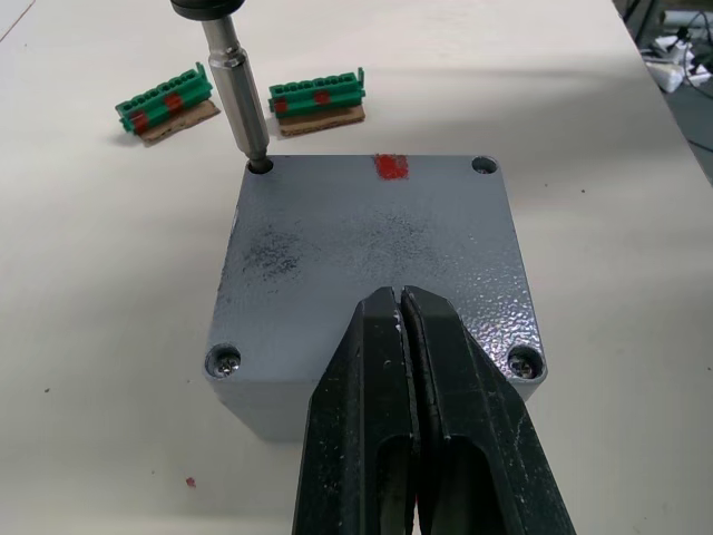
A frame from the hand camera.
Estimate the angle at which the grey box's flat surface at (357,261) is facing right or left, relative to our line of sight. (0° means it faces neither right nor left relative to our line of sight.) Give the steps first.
Normal (right, down, forward): (0.01, -0.55, -0.83)
Result: 1 degree right.
